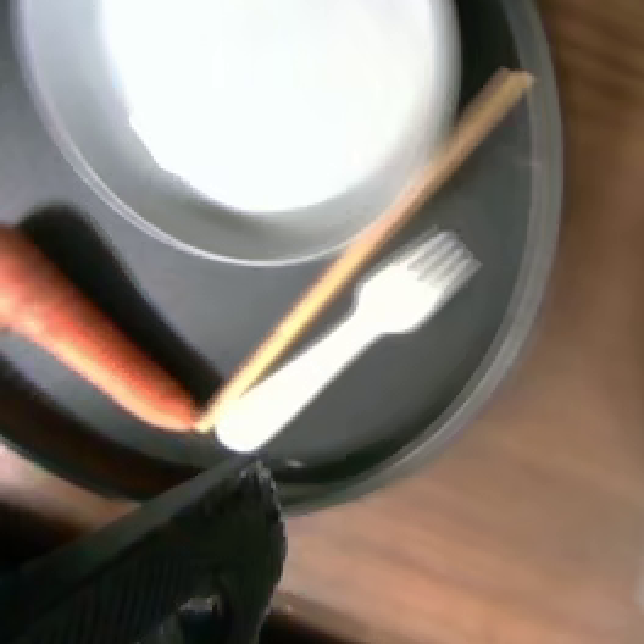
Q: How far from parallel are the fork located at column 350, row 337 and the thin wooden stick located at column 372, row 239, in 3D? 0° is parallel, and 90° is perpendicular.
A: 6 deg
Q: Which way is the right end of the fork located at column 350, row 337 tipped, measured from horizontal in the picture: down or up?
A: Up
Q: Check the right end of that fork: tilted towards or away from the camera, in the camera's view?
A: Towards
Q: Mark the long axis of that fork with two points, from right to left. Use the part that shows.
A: column 463, row 244 and column 223, row 443
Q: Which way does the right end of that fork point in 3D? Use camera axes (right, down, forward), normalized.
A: (0.61, -0.54, -0.58)
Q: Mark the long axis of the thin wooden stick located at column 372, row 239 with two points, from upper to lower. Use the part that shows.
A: column 527, row 73 and column 197, row 429
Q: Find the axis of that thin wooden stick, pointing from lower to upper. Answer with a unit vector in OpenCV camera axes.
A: (0.53, -0.61, -0.59)
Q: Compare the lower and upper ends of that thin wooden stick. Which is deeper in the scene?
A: Lower
